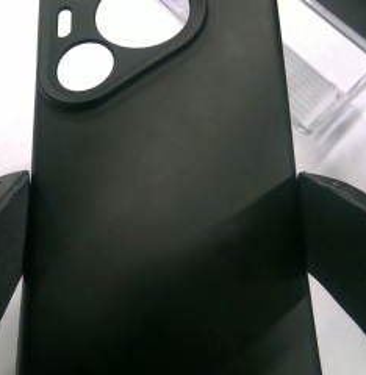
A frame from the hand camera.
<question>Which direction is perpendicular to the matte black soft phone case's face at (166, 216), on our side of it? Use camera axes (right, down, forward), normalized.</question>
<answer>[0.08, -0.20, -0.98]</answer>
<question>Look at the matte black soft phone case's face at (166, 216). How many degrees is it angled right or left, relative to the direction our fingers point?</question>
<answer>5 degrees left.</answer>
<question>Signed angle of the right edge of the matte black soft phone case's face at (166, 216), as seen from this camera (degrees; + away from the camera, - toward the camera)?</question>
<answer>2</answer>
